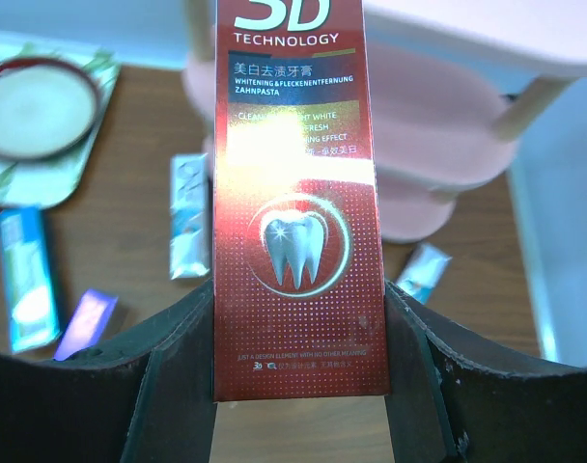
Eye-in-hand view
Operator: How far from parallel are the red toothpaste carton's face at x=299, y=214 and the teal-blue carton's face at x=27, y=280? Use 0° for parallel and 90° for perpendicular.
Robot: 12 deg
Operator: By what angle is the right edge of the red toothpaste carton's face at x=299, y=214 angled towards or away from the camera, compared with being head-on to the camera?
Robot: 0 deg
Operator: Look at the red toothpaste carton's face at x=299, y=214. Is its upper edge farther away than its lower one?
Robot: Yes
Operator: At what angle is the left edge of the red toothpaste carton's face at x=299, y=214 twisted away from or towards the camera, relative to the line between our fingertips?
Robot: 1 deg towards
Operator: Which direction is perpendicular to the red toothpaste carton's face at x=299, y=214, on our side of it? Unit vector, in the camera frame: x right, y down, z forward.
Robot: x=-0.01, y=-0.22, z=-0.98
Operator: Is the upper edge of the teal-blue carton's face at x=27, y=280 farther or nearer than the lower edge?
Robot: Farther
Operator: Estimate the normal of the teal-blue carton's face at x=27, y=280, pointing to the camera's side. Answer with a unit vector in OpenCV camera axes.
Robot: x=0.10, y=-0.38, z=-0.92
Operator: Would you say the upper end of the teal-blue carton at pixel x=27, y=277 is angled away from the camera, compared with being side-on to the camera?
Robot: Yes
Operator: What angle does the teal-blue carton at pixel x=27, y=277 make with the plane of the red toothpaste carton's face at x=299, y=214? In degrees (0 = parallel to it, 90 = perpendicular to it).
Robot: 7 deg
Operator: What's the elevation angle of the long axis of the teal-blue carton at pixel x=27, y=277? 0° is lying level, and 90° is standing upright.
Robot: 0 deg
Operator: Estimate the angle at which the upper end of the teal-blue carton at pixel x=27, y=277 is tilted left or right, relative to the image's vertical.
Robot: 9 deg left
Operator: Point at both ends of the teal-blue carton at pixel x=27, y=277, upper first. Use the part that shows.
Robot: x=17, y=207 and x=38, y=347
